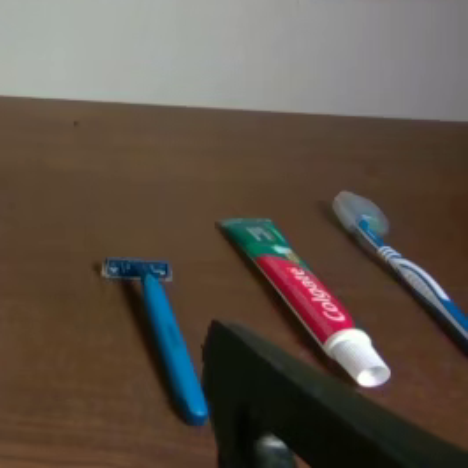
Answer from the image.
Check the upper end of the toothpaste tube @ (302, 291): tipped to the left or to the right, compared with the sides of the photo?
left
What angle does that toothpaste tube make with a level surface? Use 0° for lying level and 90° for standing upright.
3°
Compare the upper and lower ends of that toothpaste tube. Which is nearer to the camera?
lower
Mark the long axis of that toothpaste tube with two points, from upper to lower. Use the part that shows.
(238, 212) and (378, 384)
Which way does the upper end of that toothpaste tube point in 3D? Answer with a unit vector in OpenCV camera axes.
x=-0.35, y=-0.55, z=0.76
